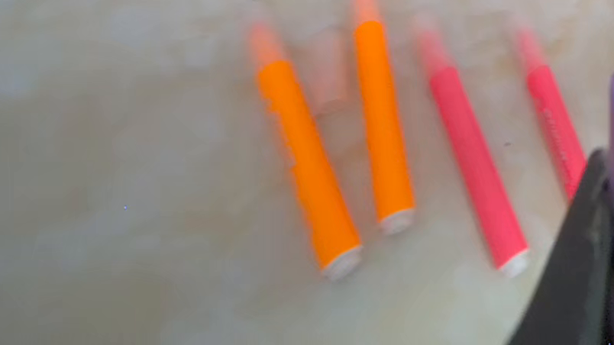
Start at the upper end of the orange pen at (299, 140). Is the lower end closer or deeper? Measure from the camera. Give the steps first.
Ends: lower (347, 273); upper (253, 13)
Axis, upper to lower (right, down, forward): x=0.39, y=0.84, z=-0.37
Result: Closer
